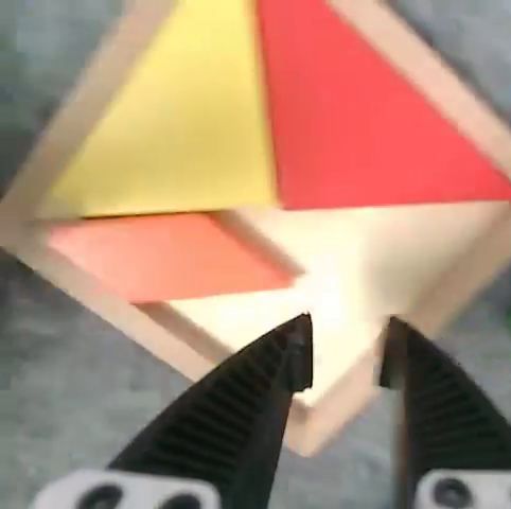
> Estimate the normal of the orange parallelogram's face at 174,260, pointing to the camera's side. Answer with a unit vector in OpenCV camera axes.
x=-0.18, y=0.31, z=-0.93
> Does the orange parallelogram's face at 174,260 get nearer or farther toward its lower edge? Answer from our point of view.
farther
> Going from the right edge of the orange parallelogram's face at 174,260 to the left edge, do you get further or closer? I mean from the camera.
further
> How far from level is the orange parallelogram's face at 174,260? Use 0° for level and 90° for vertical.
2 degrees
